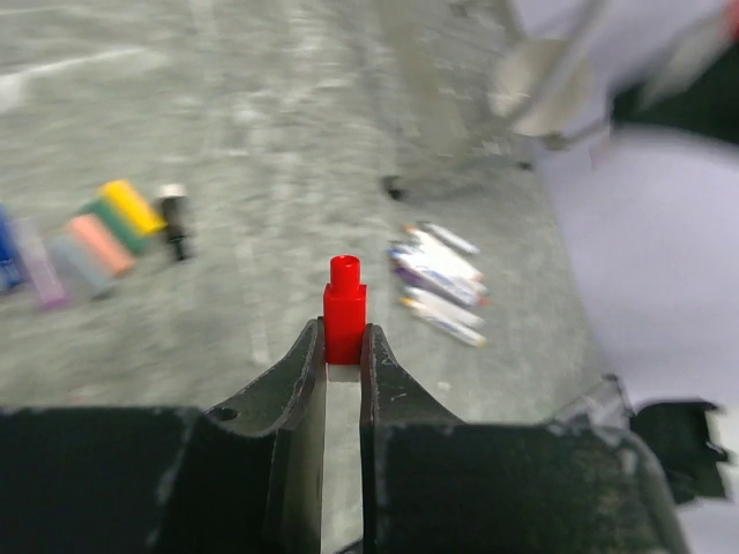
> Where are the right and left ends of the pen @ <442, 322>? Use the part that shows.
<484, 344> and <402, 300>
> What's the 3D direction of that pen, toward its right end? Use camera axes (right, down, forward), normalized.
[0.72, 0.40, 0.57]
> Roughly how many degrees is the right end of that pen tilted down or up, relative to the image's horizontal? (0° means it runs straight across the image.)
29° down
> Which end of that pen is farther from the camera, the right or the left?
The right end
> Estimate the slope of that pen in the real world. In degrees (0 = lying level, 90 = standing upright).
1°
